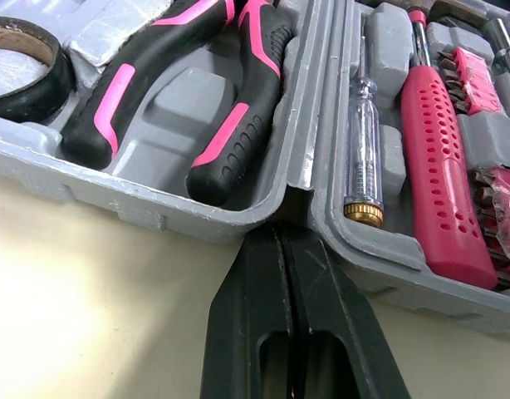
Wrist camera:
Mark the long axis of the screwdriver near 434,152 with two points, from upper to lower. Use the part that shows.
412,11 and 454,288
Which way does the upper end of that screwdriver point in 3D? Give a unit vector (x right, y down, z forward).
[0.21, -0.79, 0.58]
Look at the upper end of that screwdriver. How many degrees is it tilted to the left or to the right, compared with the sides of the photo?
left by 9°
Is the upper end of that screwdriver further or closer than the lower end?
further
